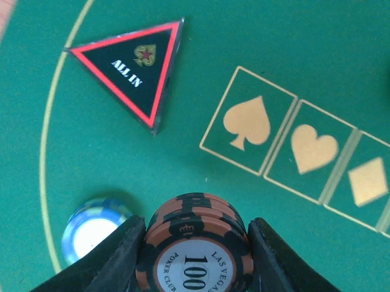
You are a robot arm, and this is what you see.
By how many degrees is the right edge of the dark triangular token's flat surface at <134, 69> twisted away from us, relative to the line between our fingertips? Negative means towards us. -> 6
